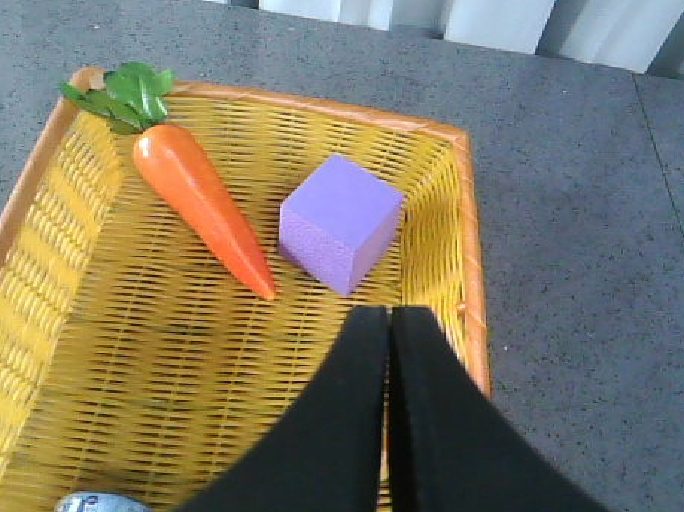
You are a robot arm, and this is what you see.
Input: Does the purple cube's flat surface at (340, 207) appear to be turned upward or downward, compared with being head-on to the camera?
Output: upward
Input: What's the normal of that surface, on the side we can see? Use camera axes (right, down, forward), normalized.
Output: (0.13, -0.54, -0.83)
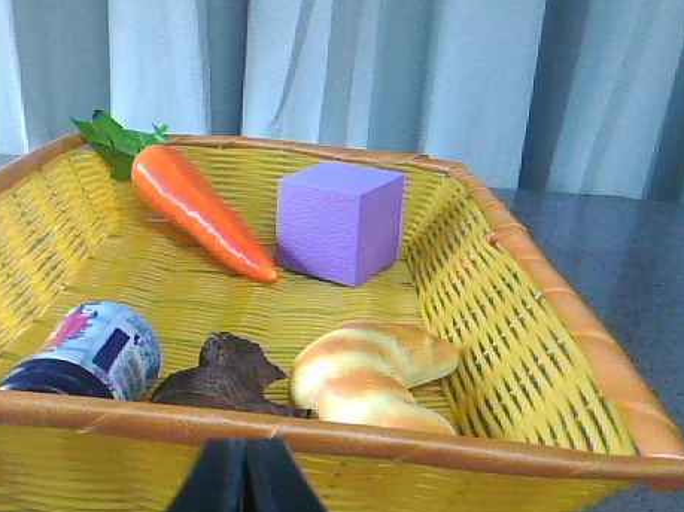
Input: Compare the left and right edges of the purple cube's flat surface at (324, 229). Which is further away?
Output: the left edge
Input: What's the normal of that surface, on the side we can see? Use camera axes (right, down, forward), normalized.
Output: (-0.44, 0.31, -0.84)
